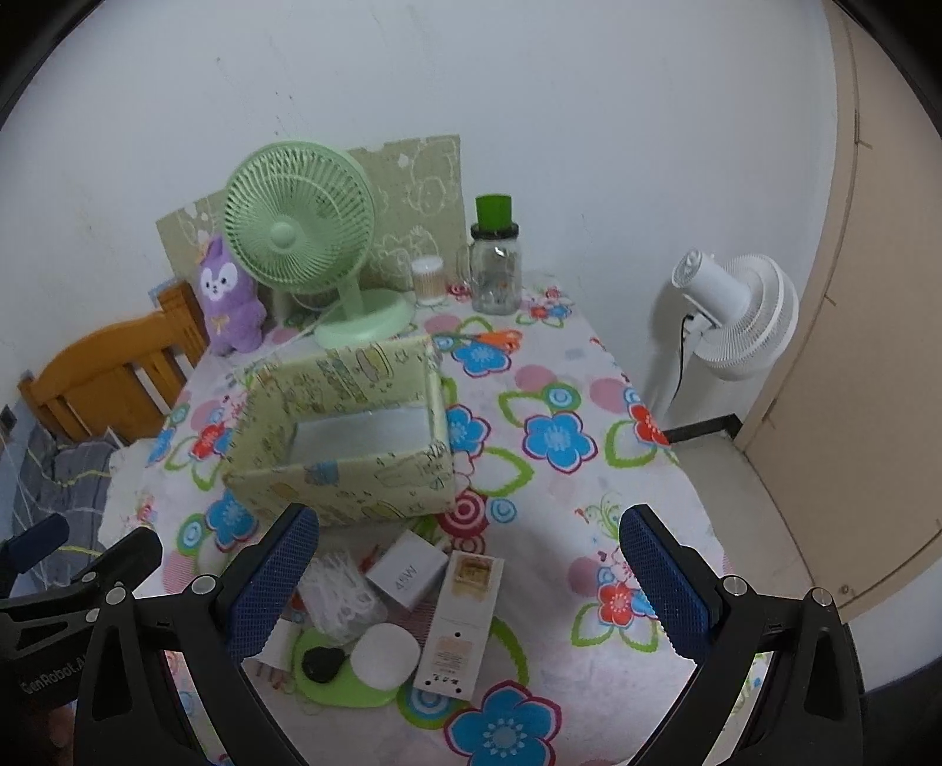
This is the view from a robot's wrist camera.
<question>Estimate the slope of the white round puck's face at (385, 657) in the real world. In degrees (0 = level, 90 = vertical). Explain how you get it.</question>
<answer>Normal (right, down, forward): [-0.03, -0.73, -0.68]
Up: [-0.06, -0.75, -0.66]
Result: 2 degrees</answer>
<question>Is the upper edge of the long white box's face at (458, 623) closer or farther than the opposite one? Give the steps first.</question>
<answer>Normal (right, down, forward): [-0.05, -0.73, -0.68]
Result: Farther</answer>
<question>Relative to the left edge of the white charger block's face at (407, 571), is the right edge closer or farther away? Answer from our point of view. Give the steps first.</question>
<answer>Normal (right, down, forward): [-0.07, -0.74, -0.67]
Result: Closer</answer>
